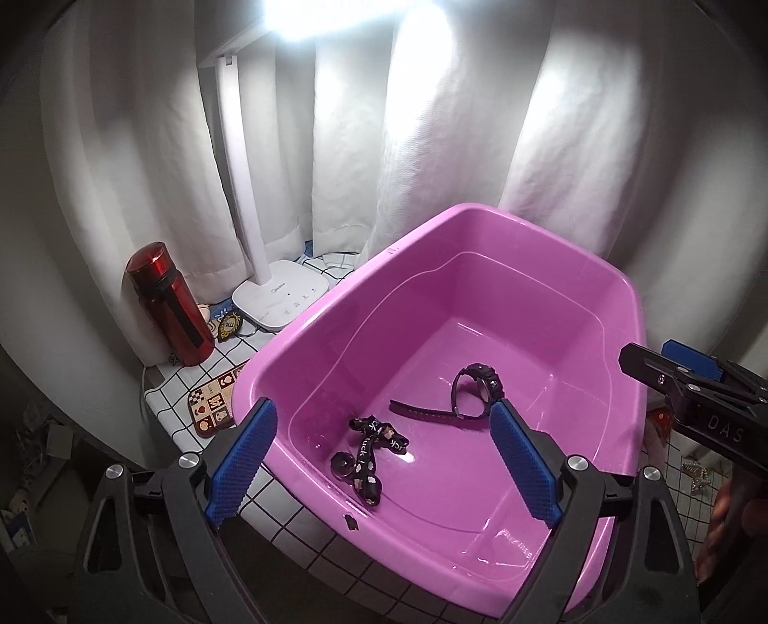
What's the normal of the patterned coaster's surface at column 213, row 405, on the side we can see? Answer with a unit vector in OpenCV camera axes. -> x=0.05, y=-0.69, z=-0.72
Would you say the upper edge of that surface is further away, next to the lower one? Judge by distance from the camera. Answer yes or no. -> Yes
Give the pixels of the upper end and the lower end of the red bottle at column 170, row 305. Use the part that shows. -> column 142, row 247 and column 204, row 361
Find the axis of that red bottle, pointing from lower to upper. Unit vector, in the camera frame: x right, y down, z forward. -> x=-0.04, y=-0.75, z=-0.66
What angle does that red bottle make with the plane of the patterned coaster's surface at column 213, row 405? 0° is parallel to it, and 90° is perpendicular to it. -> 83 degrees
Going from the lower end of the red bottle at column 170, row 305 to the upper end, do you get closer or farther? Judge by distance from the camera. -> Closer
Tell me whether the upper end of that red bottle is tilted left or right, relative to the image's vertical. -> Left
